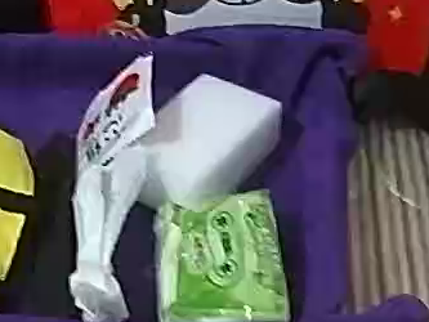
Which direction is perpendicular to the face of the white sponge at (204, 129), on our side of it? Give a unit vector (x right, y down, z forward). (0.01, -0.76, -0.65)
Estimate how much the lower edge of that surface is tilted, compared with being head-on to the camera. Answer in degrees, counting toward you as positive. 52
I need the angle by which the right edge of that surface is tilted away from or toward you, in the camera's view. 0 degrees
